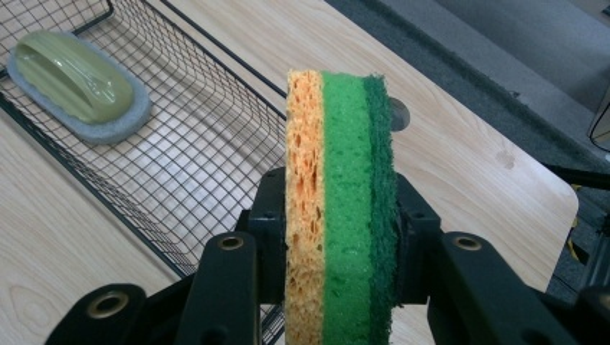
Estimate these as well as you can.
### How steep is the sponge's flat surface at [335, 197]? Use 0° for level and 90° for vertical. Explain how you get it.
Normal (right, down, forward): [-0.05, -0.16, -0.99]
Up: [0.16, -0.36, -0.92]
Result: 17°

